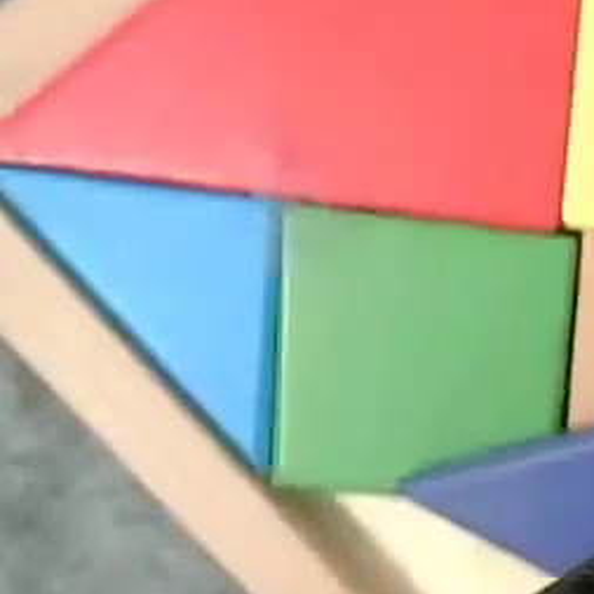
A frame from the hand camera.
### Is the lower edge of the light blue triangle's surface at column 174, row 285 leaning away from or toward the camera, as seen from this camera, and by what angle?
7° away from the camera.

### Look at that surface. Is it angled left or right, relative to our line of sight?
Left.

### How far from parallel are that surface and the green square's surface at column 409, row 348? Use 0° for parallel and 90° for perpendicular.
1°.

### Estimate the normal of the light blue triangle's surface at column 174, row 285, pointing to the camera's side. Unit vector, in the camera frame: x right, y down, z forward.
[-0.30, 0.12, -0.95]

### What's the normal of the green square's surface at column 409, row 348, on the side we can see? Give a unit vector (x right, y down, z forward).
[-0.30, 0.11, -0.95]

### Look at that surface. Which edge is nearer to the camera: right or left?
The right edge.

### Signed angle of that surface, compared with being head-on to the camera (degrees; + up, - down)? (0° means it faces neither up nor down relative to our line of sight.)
-9

